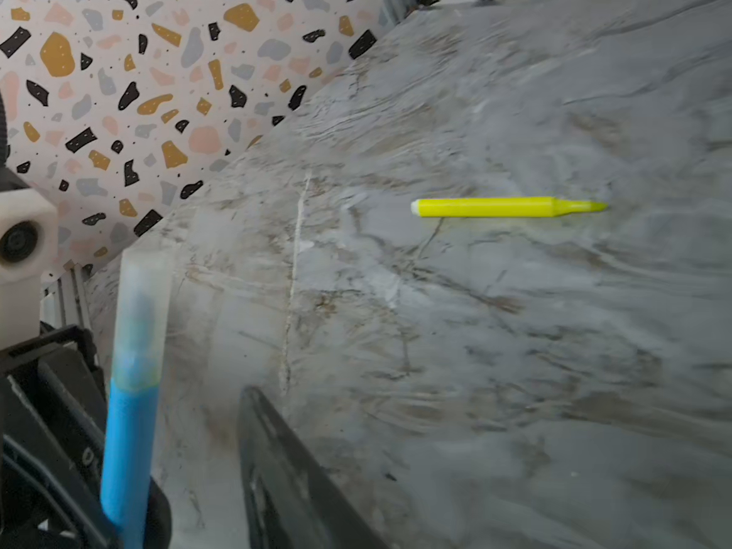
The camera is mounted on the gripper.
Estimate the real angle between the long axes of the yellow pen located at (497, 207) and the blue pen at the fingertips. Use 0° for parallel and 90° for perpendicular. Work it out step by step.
Ends: left (411, 208); right (606, 206)
Axis, right to left (right, down, forward): (-0.91, -0.05, 0.41)
Other ends: upper (147, 250); lower (118, 547)
Other axis, lower to upper: (0.20, -0.94, -0.26)
Result: 76°.
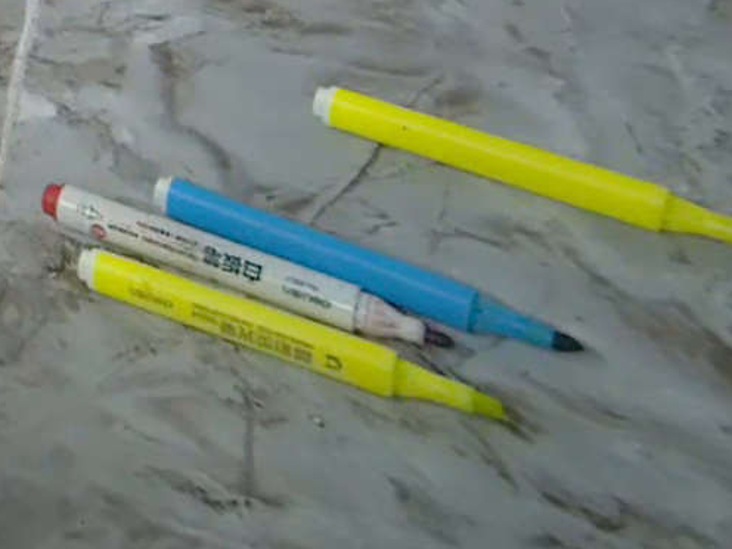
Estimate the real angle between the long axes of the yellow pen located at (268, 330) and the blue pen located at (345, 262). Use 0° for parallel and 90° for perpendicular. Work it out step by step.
Ends: right (507, 415); left (77, 263)
Axis, left to right (right, down, forward): (0.98, 0.21, -0.04)
Other ends: right (582, 352); left (155, 190)
Other axis, left to right: (0.95, 0.30, -0.10)
Result: 6°.
